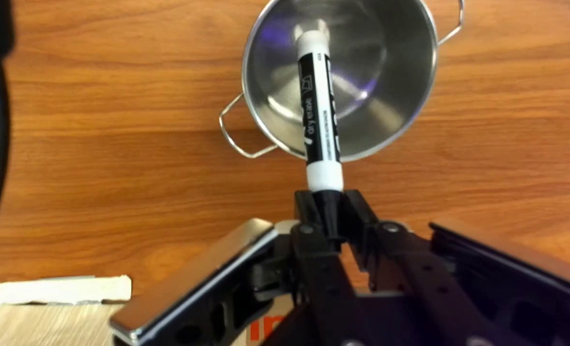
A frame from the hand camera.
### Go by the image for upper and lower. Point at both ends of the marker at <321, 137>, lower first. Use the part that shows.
<331, 239> and <310, 30>

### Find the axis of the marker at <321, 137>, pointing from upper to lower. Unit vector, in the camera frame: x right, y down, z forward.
x=0.06, y=0.96, z=-0.29

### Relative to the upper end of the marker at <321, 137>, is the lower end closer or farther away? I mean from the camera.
closer

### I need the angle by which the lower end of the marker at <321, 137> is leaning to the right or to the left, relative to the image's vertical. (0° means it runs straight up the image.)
right by 6°

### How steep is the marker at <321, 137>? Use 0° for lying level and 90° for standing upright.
40°

